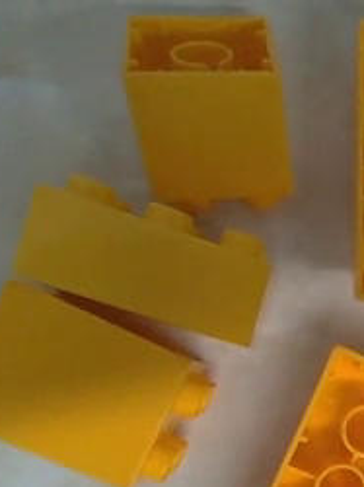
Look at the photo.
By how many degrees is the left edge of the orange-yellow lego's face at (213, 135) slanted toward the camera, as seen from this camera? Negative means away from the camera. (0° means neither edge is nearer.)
-1
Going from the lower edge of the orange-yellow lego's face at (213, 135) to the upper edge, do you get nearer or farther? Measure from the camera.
nearer
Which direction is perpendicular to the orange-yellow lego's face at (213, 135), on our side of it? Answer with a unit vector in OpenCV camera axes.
x=-0.03, y=0.53, z=-0.85
